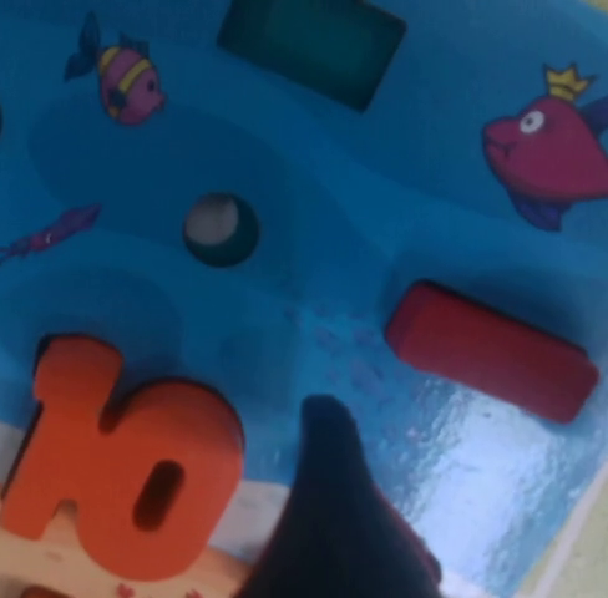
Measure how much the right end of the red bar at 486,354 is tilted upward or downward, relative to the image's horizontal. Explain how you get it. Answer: Ends: right 589,398; left 392,314
Result: Down by 23°.
